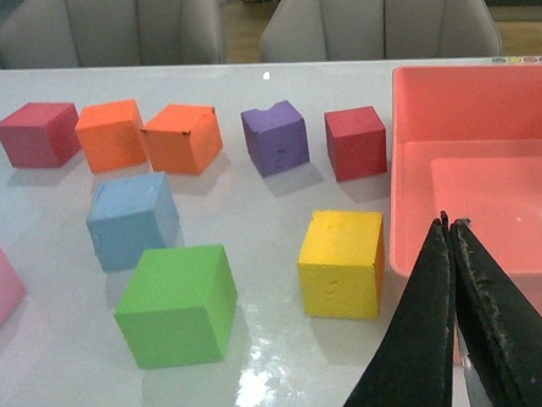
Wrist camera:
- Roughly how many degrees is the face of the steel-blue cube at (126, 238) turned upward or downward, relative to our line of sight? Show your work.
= Normal (right, down, forward): [0.10, 0.62, -0.78]
Result: Down by 42°
